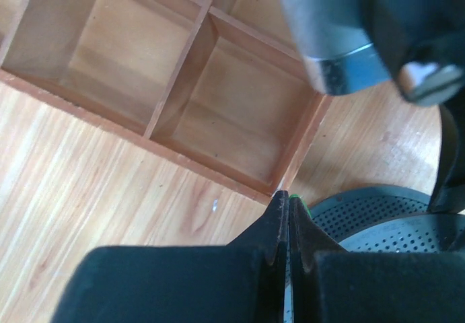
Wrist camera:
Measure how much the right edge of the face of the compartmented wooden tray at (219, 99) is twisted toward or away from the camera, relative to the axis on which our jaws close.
6° away from the camera
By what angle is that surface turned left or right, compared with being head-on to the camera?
8° left
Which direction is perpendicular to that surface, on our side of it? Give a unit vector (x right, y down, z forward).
x=-0.10, y=0.10, z=-0.99
